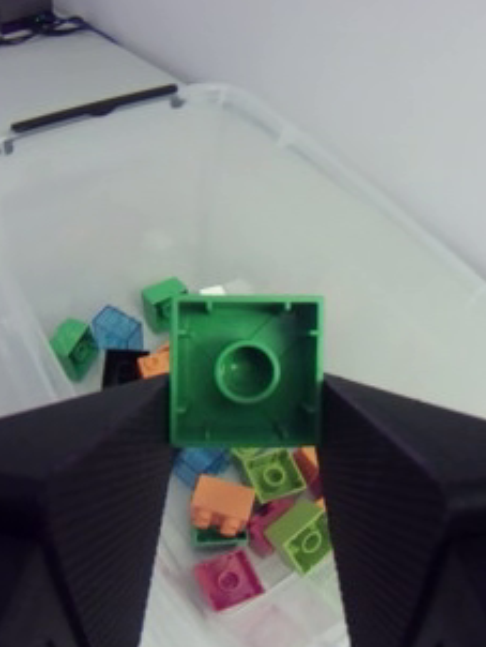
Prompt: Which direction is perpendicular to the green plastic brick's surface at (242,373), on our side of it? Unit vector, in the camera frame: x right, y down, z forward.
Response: (0.04, -0.15, -0.99)

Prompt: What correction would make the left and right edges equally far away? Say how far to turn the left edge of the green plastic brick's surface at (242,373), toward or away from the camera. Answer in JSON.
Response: {"turn": "away", "degrees": 2}

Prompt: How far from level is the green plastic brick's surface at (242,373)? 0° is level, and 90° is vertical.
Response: 29°

